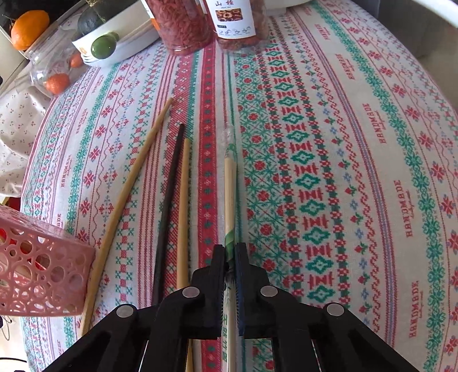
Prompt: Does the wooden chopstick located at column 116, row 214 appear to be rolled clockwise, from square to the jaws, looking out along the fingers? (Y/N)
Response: Y

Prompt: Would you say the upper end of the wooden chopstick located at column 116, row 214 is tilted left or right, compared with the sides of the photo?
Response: Right.

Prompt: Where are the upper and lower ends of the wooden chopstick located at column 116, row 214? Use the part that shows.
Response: column 173, row 98 and column 83, row 337

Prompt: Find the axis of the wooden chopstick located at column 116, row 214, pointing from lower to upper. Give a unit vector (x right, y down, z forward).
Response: x=0.32, y=-0.90, z=0.29

